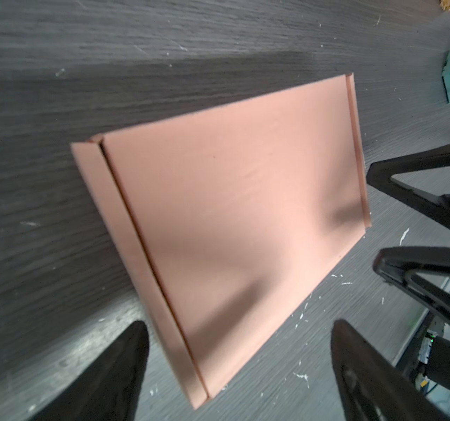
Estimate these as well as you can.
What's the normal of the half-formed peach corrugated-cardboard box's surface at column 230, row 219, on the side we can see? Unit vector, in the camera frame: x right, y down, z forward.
(0.55, 0.08, -0.83)

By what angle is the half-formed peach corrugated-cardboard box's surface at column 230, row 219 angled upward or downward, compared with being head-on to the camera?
7° downward

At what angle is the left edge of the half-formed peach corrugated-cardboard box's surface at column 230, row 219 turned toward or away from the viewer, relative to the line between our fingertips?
36° toward the viewer

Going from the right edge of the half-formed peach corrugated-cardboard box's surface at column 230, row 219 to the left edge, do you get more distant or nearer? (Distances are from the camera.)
nearer

